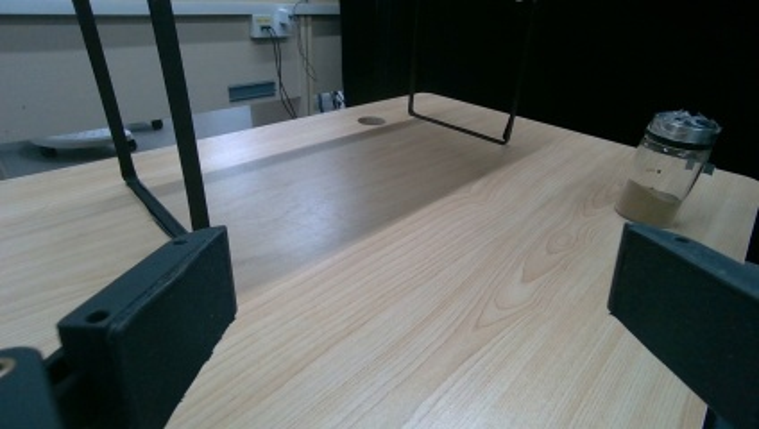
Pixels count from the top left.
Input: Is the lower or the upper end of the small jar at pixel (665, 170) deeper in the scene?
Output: lower
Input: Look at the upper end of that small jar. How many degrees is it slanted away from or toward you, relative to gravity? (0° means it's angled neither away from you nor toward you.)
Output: 2° away
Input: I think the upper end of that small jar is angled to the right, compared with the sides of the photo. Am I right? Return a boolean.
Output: true
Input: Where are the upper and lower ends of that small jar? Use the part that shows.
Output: (692, 112) and (640, 223)
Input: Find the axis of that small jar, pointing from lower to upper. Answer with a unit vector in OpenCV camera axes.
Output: x=0.09, y=-0.87, z=-0.48
